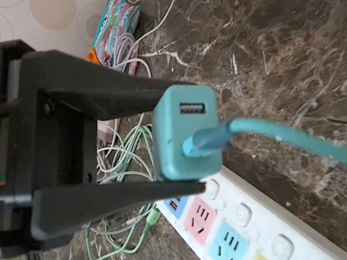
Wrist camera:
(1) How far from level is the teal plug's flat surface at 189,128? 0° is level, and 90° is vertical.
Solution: 60 degrees
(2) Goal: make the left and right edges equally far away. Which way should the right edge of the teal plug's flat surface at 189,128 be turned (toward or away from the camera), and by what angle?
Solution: turn it 13 degrees toward the camera
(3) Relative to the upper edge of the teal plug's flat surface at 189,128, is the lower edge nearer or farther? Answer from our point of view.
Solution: nearer
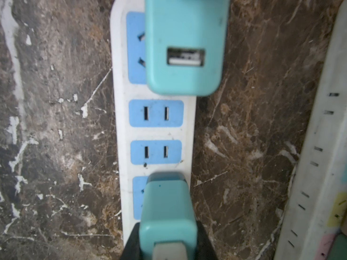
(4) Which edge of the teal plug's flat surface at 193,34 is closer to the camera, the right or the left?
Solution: left
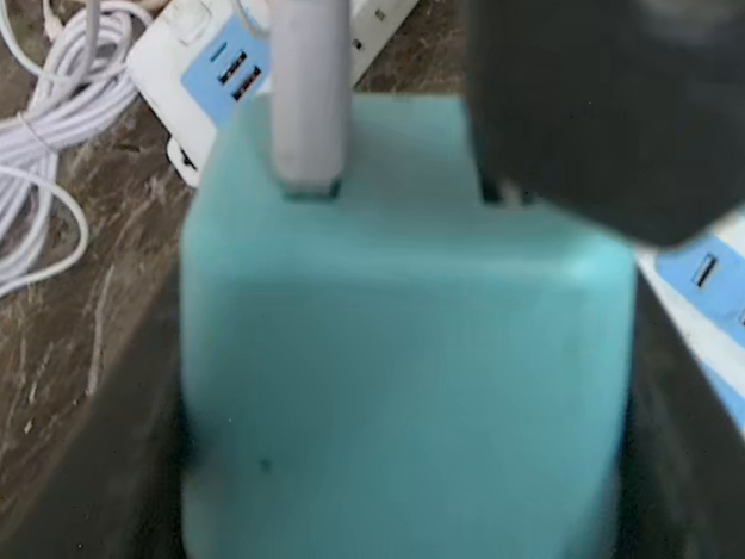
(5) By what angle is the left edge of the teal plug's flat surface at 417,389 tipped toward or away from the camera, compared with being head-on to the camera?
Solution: 1 degree away
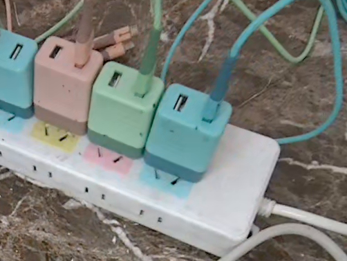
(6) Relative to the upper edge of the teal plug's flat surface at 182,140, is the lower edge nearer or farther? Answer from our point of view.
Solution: farther
